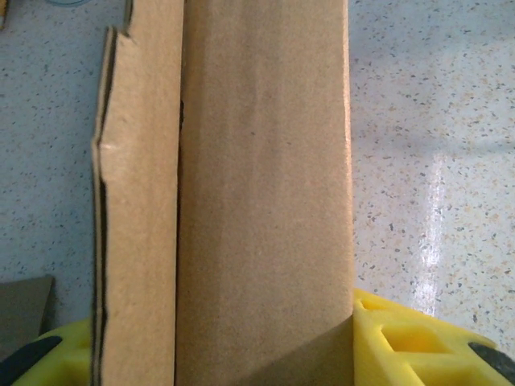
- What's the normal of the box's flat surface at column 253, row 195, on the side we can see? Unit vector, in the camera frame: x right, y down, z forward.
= x=0.05, y=-0.12, z=-0.99
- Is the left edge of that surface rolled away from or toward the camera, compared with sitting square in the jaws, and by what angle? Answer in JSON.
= {"direction": "toward", "degrees": 4}
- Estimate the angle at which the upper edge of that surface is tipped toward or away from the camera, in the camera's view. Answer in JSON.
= {"direction": "away", "degrees": 7}
